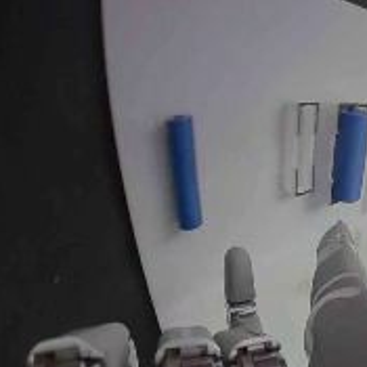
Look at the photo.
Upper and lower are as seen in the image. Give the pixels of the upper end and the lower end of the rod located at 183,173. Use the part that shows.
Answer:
178,115 and 191,230
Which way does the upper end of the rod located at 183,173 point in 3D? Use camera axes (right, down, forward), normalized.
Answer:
x=-0.15, y=-0.93, z=-0.32
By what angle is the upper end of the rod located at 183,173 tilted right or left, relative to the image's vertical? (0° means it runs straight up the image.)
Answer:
Left by 6°
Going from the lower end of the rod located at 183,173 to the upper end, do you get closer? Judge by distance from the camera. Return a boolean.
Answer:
True
